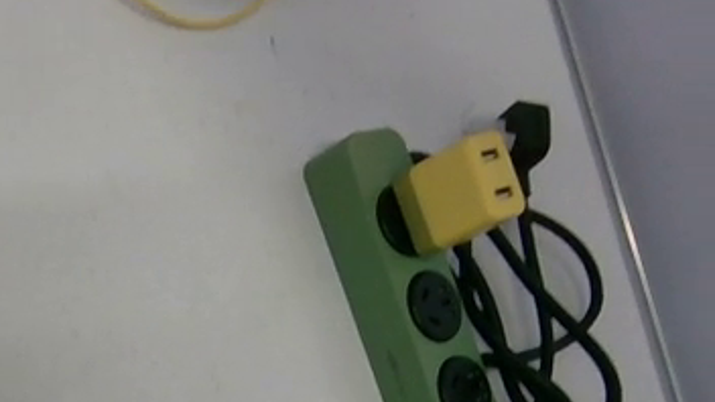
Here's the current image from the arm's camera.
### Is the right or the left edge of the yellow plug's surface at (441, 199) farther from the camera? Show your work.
Normal (right, down, forward): [-0.63, 0.13, -0.77]
Result: The left edge

